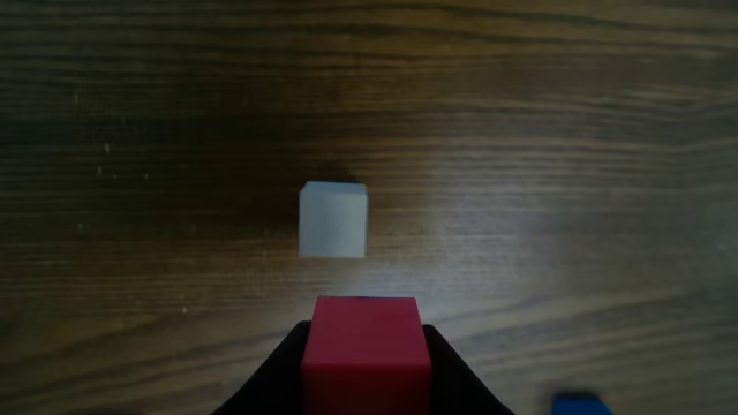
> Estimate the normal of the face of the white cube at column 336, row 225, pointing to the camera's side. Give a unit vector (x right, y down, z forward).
(0.05, 0.07, -1.00)
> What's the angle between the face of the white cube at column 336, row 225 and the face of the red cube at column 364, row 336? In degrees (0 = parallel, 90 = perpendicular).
72 deg.
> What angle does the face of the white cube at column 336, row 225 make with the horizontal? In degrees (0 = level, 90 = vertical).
8 deg.
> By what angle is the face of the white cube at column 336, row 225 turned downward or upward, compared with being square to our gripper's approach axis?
23 deg up.
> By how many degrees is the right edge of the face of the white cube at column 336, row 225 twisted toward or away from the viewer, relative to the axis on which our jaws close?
6 deg away.
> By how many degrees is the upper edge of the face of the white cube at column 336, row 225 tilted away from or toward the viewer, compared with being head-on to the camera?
7 deg toward.
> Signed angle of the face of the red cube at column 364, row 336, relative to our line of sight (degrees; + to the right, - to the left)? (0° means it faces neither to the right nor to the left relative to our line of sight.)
4
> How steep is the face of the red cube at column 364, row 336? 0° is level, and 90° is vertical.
80 deg.
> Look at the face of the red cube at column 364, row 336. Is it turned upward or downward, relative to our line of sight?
Up.
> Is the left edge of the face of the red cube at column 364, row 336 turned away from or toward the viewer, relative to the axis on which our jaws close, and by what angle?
3 deg toward.
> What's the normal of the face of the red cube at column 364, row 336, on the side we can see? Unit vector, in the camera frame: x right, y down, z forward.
(0.05, -0.93, -0.37)
